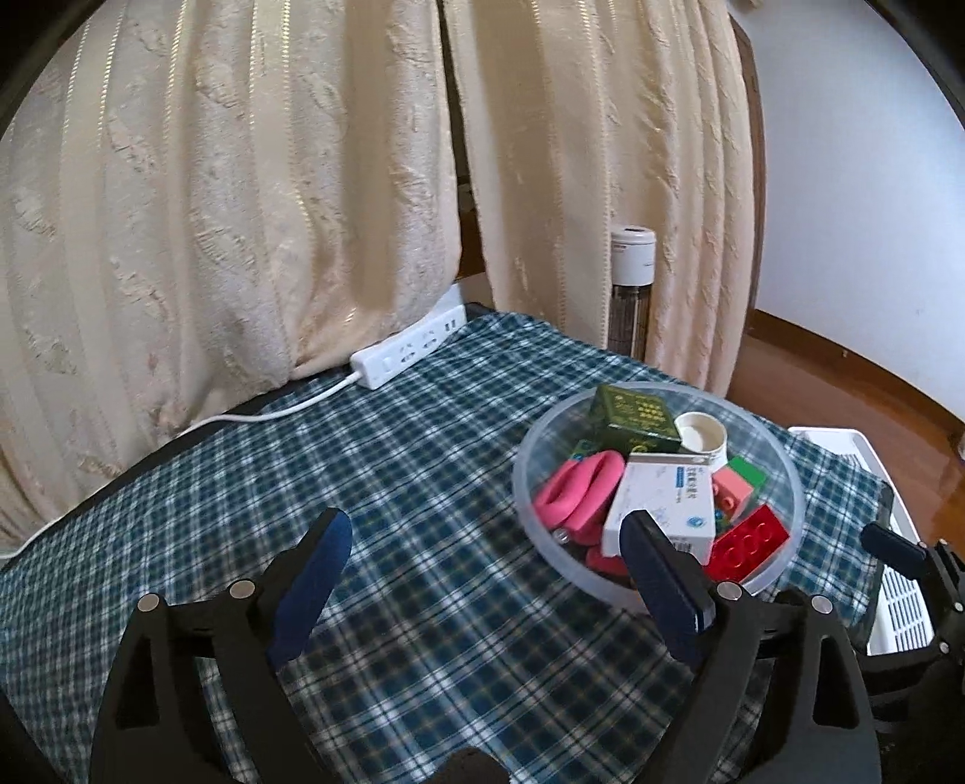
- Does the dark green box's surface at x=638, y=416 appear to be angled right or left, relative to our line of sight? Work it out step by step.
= Normal (right, down, forward): (0.14, -0.84, -0.52)
Result: Right
